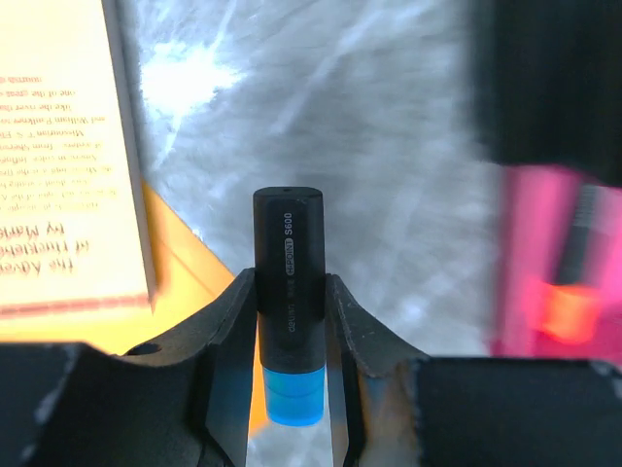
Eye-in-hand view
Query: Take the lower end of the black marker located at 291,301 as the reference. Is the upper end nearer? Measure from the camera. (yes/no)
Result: Yes
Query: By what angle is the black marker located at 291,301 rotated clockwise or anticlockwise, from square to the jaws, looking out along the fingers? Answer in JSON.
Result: {"direction": "anticlockwise", "degrees": 1}
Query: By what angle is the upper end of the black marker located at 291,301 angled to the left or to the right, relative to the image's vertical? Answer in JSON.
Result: {"direction": "left", "degrees": 1}
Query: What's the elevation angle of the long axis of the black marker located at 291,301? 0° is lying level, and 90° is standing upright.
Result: 5 degrees
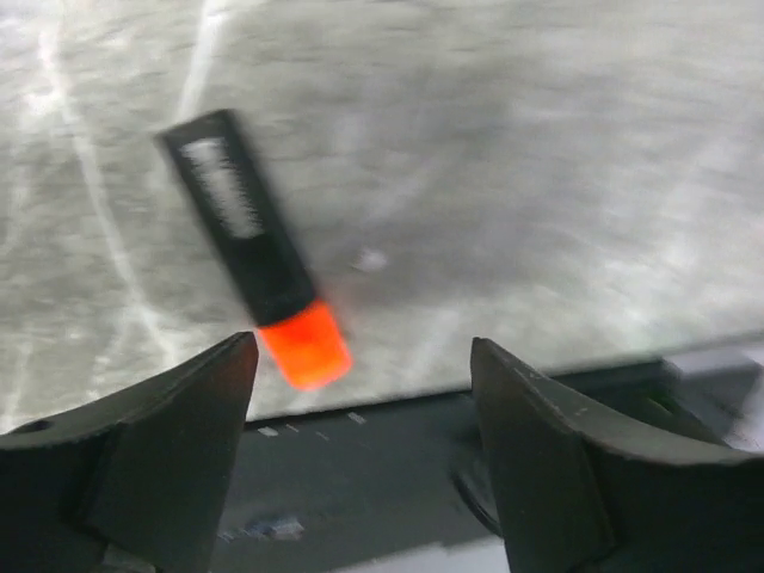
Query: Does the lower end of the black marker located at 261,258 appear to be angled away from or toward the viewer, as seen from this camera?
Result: Away
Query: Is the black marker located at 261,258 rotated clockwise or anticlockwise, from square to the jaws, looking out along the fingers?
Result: Anticlockwise
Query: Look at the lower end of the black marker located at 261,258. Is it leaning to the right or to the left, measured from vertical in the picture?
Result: Right
